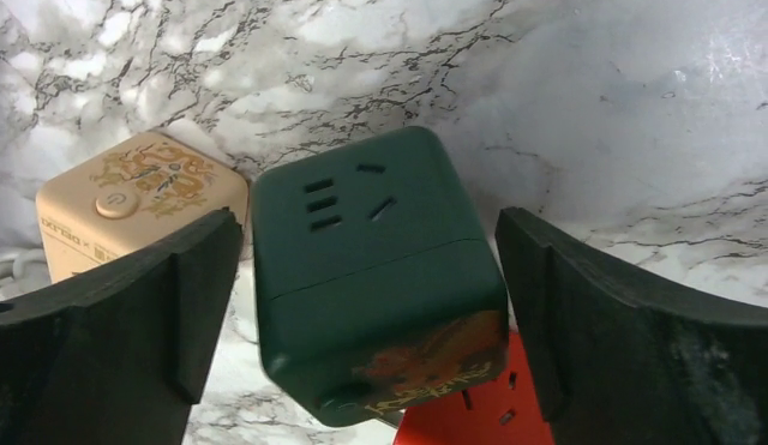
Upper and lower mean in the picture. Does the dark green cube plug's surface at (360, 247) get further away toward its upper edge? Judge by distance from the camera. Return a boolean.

True

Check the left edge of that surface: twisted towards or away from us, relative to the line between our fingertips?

Away.

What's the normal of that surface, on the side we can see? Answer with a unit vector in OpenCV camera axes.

x=-0.18, y=-0.56, z=-0.80

